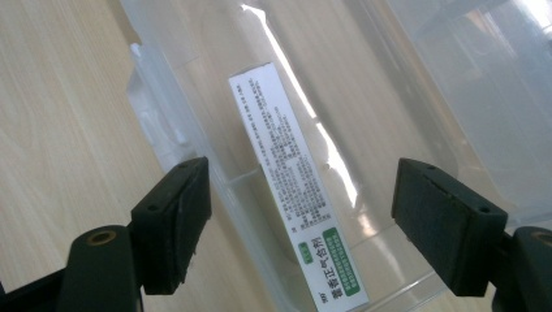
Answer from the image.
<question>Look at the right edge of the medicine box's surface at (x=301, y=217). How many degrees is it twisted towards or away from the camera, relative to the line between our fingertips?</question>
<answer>4 deg towards the camera.</answer>
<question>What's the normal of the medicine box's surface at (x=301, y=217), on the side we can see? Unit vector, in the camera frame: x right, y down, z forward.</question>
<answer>(-0.06, -0.08, -1.00)</answer>
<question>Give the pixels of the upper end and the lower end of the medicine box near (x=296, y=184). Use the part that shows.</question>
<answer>(x=251, y=68) and (x=346, y=311)</answer>
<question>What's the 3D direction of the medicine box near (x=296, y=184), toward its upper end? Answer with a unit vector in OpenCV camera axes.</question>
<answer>(-0.36, -0.93, 0.10)</answer>
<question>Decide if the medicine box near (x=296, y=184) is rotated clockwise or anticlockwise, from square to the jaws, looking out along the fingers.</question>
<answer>Anticlockwise.</answer>
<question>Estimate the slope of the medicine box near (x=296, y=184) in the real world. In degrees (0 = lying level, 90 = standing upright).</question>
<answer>2 deg.</answer>
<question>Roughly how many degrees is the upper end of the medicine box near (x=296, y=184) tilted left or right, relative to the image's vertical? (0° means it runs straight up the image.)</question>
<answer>21 deg left.</answer>
